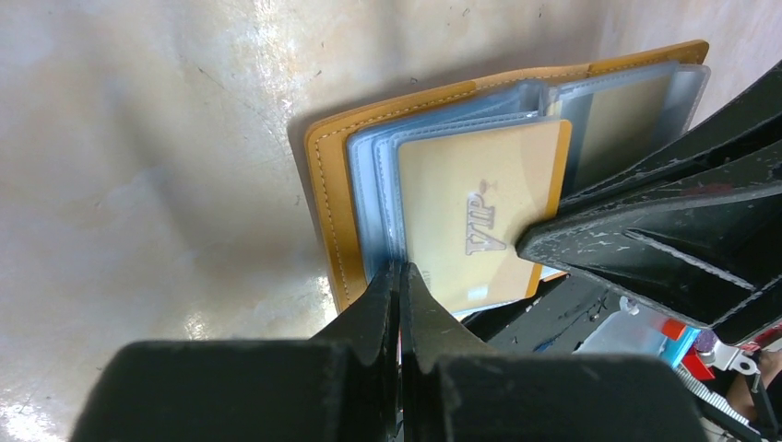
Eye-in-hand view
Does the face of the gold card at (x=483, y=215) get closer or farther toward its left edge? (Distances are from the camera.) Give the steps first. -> Normal (right, down, forward): x=0.20, y=0.57, z=-0.80
Result: closer
